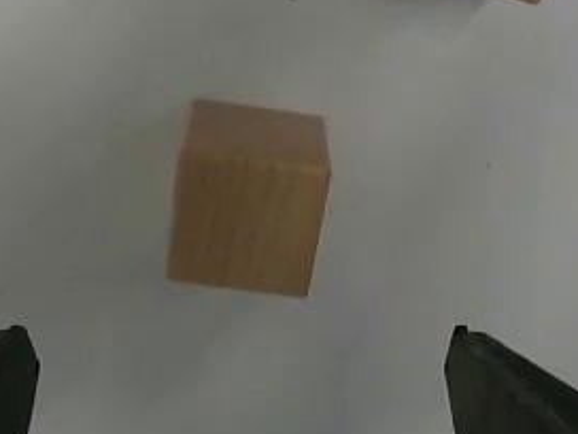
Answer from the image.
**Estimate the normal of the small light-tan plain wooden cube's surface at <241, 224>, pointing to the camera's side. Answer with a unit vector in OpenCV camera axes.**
(0.01, 0.45, -0.89)

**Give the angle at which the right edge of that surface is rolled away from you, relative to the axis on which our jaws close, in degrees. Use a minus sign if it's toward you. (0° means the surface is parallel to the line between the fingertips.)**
-1

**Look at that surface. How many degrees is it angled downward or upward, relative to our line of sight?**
27 degrees down

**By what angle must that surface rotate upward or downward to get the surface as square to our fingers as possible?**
turn it 21 degrees down

